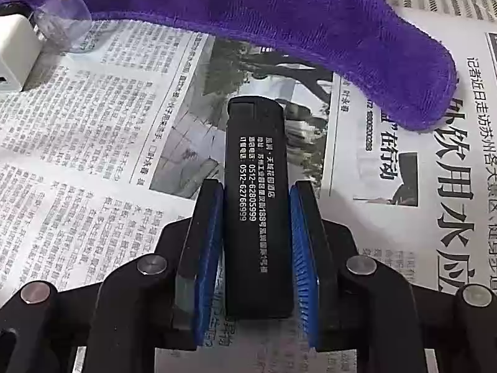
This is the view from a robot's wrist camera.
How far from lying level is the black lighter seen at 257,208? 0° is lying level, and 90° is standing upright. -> 2 deg
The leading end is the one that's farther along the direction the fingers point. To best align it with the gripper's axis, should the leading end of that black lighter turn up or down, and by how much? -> turn it down by 37 deg
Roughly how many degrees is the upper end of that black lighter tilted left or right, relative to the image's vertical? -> left by 1 deg
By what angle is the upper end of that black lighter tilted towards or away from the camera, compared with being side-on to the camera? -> away by 23 deg
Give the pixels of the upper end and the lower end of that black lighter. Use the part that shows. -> 256,95 and 258,319
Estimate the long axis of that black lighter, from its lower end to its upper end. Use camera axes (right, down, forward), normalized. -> (0.00, -0.91, 0.41)
